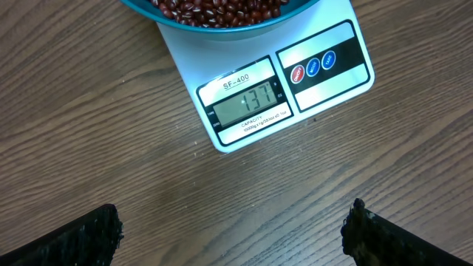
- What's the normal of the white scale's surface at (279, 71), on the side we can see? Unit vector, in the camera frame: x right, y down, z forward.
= (0.03, 0.15, -0.99)
